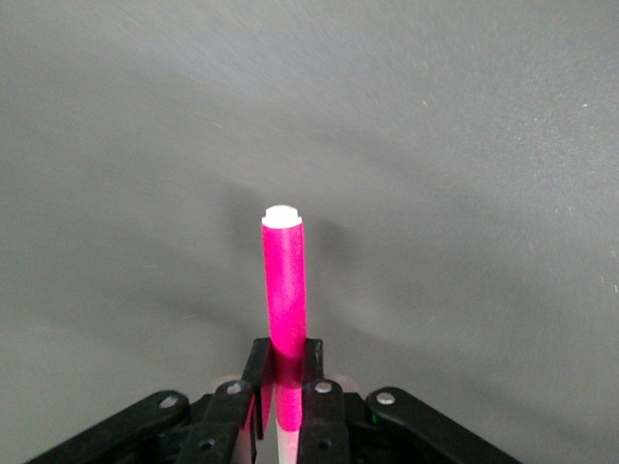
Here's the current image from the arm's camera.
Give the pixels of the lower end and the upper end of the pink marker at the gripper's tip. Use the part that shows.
<291, 463> and <281, 205>
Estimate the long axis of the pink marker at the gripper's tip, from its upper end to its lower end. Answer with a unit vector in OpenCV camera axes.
[0.02, 0.97, 0.23]
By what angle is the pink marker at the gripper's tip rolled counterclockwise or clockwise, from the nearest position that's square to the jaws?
0°
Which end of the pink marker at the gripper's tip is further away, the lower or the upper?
The lower end
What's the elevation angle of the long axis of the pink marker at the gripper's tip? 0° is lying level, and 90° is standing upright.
4°
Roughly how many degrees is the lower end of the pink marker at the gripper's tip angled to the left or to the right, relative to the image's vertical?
To the right by 2°
